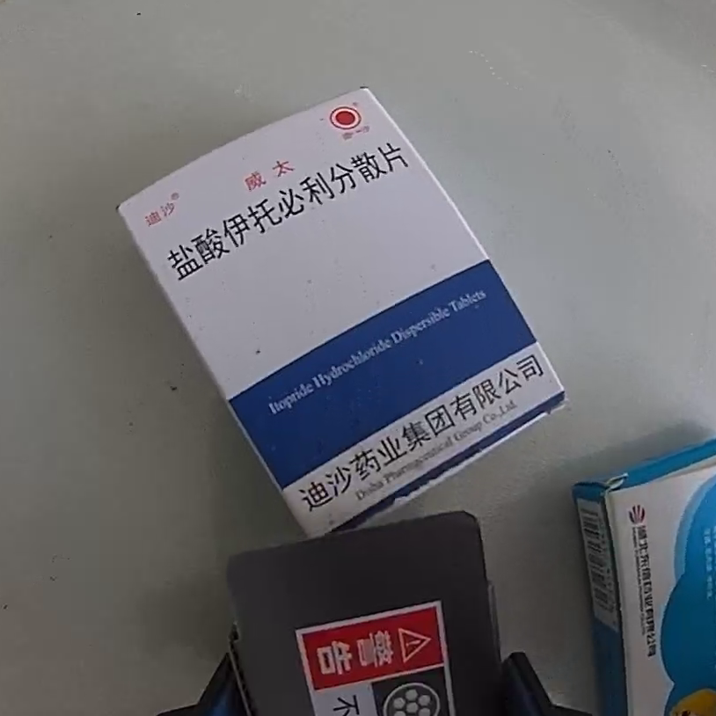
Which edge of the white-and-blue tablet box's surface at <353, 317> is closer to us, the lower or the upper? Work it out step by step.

Normal (right, down, forward): x=0.10, y=-0.17, z=-0.98
Result: Lower.

